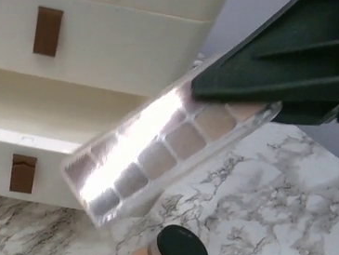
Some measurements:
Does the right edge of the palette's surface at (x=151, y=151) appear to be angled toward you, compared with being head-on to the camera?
No.
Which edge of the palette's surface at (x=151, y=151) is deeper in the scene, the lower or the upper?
The upper edge.
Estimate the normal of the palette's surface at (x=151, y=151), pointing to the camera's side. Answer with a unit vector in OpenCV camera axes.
x=0.17, y=-0.35, z=-0.92
